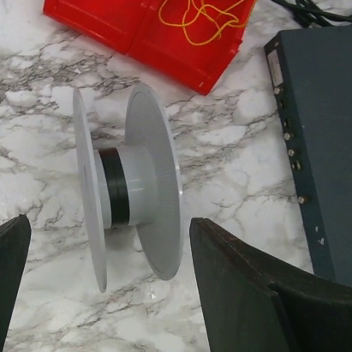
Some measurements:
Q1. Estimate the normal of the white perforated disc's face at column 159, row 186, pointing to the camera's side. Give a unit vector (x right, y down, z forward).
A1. x=-0.94, y=0.12, z=-0.33

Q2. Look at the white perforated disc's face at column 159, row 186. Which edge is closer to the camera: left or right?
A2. the right edge

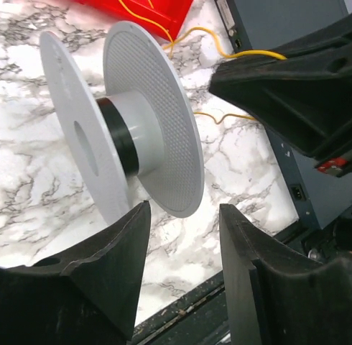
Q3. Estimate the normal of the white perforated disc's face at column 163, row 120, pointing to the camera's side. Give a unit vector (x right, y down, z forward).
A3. x=-0.84, y=0.37, z=-0.39

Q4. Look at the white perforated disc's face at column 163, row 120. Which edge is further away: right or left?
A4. the left edge

